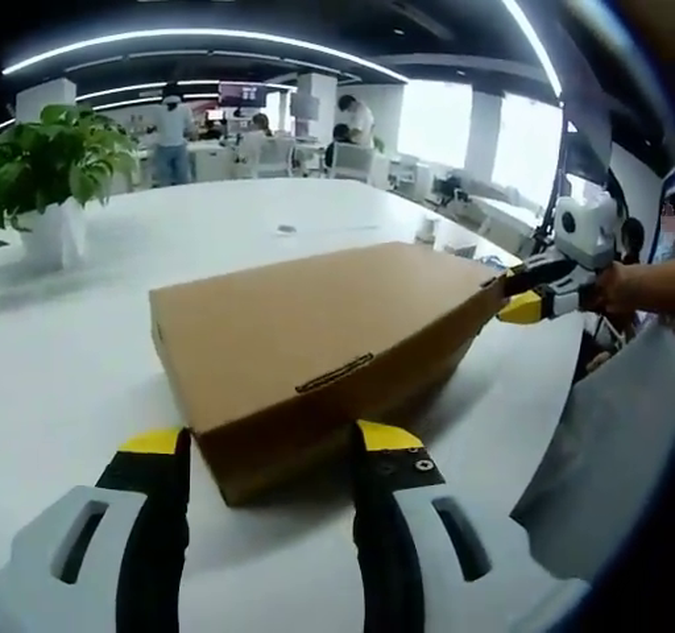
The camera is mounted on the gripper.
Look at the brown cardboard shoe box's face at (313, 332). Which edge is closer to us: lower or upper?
Lower.
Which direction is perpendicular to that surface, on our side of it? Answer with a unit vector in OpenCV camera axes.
(0.07, -0.86, -0.50)
